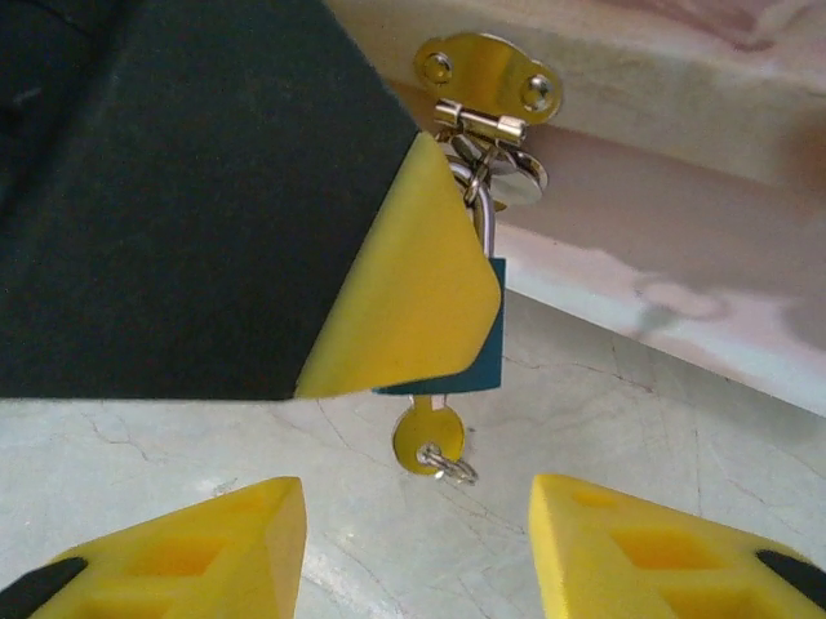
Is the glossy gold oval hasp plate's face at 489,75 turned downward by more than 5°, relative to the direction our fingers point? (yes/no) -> Yes
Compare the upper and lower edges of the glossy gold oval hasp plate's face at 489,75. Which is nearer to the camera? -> The upper edge
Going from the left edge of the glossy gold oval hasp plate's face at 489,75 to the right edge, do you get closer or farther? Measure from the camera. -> Closer
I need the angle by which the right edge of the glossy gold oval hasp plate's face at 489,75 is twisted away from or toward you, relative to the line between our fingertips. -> Toward me by 25°
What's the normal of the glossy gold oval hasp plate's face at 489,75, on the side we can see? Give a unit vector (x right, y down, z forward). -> x=-0.42, y=0.73, z=-0.54
